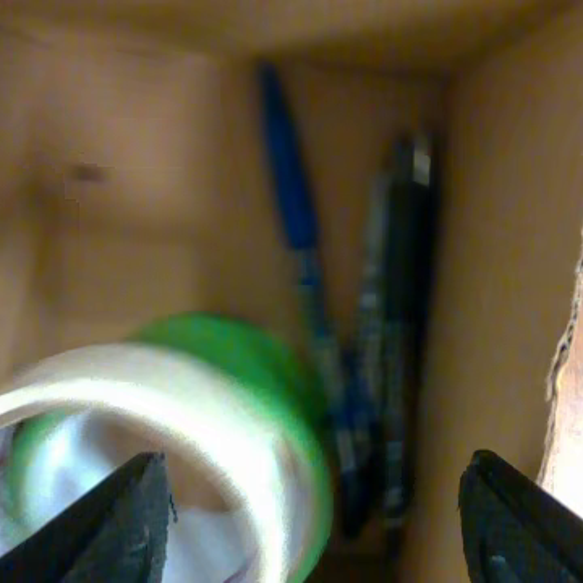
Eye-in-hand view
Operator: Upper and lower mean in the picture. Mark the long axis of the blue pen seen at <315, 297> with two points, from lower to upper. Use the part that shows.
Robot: <366, 529> and <263, 67>
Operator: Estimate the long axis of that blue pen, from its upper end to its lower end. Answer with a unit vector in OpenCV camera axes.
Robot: (0.22, 0.96, 0.15)
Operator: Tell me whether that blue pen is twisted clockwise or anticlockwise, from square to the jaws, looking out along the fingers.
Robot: anticlockwise
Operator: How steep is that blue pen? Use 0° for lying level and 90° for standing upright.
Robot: 5 deg
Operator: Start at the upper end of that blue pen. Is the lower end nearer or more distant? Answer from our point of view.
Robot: more distant
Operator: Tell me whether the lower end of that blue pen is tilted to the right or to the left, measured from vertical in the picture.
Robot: right
